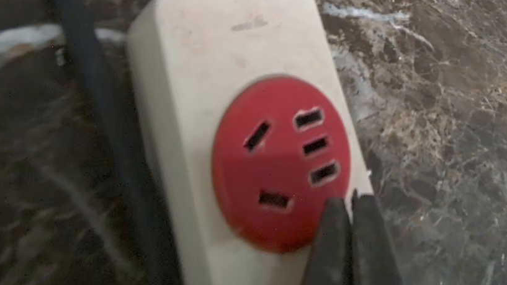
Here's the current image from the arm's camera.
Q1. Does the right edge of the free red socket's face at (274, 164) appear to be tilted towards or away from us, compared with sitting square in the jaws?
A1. away

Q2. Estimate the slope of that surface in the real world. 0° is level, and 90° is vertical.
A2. 1 degree

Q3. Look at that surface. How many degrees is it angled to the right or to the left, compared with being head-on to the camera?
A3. 26 degrees right

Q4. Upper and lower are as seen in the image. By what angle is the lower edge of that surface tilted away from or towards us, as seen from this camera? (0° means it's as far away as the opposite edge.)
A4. 7 degrees towards

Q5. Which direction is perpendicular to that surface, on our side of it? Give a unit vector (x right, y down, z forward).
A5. [0.40, -0.14, -0.90]

